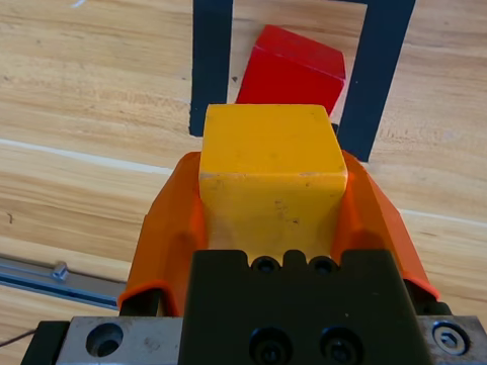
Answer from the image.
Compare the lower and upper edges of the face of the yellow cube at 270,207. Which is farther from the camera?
the lower edge
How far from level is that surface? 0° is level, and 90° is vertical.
11°
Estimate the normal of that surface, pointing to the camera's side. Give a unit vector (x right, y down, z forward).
x=0.00, y=0.64, z=-0.76
